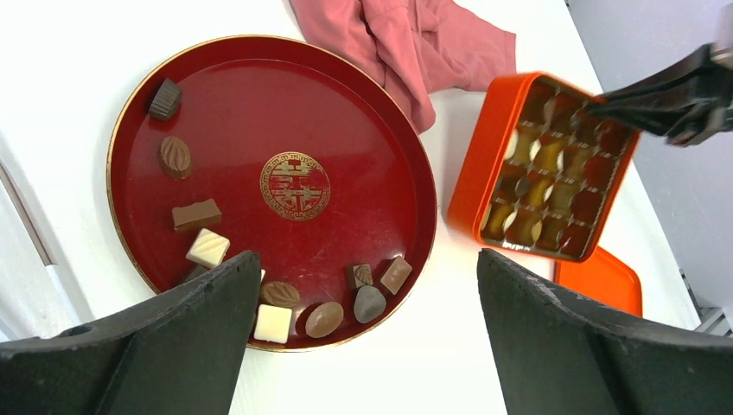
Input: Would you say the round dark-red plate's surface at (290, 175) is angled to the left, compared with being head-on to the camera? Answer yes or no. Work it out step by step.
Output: Normal (right, down, forward): [0.47, -0.27, -0.84]
Result: no
